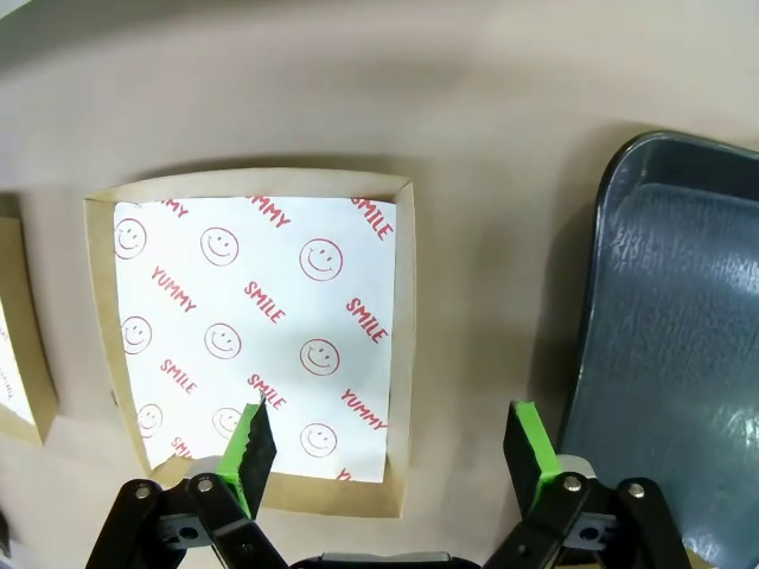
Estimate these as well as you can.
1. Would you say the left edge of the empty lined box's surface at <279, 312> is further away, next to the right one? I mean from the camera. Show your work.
Normal (right, down, forward): (-0.08, 0.29, -0.95)
Result: yes
